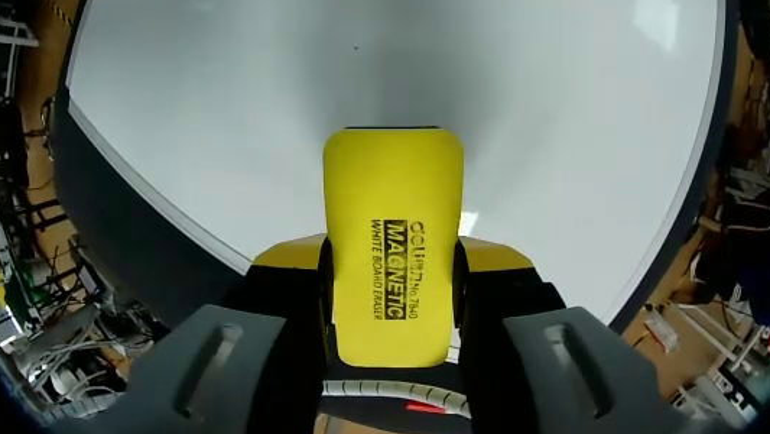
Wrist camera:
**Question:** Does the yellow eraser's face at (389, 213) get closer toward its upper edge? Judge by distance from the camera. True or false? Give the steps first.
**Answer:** Normal (right, down, forward): [-0.02, 0.20, -0.98]
Result: true

